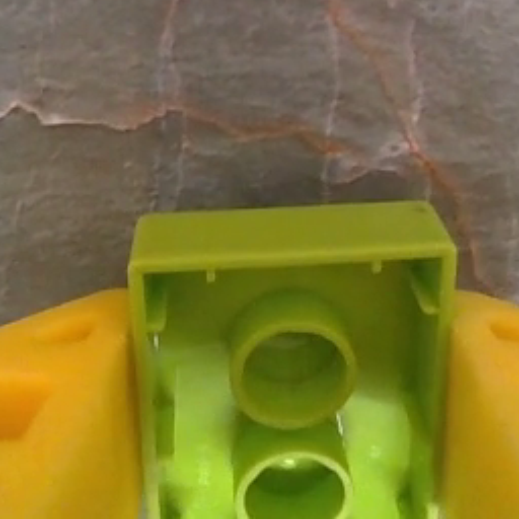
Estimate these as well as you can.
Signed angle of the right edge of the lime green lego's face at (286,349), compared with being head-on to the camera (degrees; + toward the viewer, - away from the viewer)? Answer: -6
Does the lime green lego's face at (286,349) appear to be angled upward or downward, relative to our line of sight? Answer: Down.
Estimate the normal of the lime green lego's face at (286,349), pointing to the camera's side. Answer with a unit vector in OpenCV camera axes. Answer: x=0.05, y=0.47, z=-0.88
